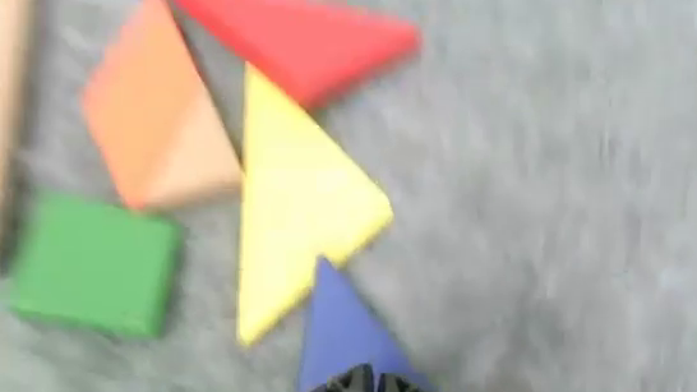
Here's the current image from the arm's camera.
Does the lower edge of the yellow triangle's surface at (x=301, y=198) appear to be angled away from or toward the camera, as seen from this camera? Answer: Toward the camera.
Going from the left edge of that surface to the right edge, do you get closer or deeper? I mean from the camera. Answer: Deeper.
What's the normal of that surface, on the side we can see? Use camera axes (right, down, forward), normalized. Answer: x=0.26, y=-0.43, z=-0.87
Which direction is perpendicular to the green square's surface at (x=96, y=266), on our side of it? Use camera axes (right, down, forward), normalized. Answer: x=0.31, y=-0.45, z=-0.84
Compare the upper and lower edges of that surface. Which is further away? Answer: The upper edge.
